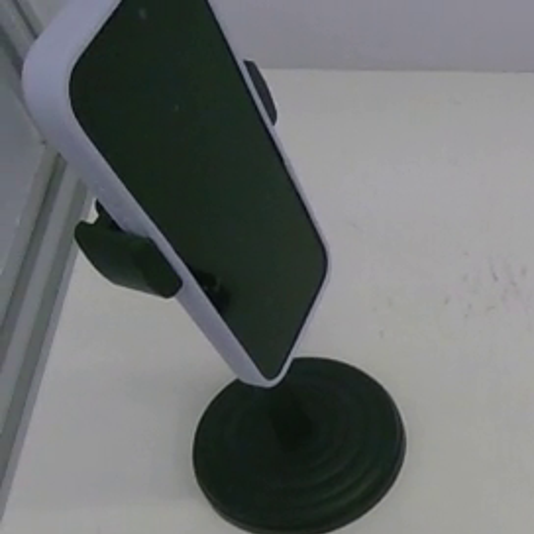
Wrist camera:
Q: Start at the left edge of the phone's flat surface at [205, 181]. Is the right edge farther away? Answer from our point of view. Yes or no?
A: Yes
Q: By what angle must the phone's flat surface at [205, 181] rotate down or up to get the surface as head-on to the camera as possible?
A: Turn it up by 7 degrees
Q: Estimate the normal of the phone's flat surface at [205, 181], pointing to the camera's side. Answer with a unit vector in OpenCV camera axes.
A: (0.85, 0.11, -0.52)
